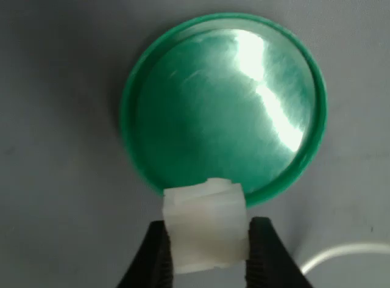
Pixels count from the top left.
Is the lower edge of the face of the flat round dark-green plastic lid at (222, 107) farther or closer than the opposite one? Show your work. Normal (right, down, forward): x=0.06, y=0.39, z=-0.92
Result: Farther.
